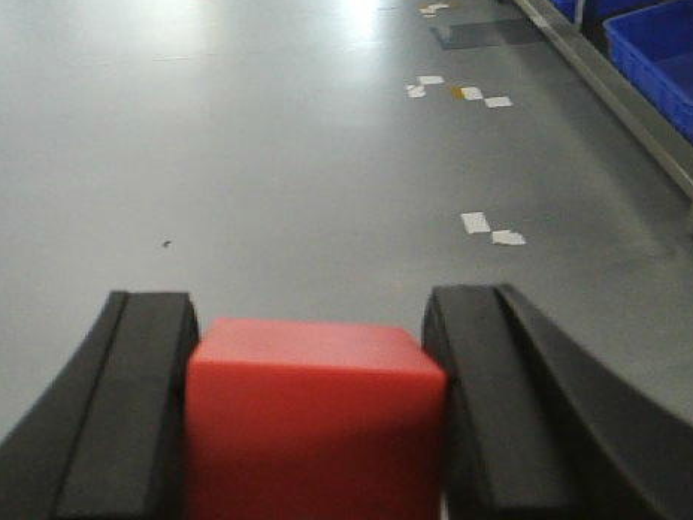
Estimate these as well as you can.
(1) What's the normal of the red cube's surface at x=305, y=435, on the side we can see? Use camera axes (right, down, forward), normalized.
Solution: [0.06, 0.30, -0.95]
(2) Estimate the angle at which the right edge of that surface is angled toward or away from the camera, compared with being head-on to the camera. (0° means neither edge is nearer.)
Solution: 1 degree away
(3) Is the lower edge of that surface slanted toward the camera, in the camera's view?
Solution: no
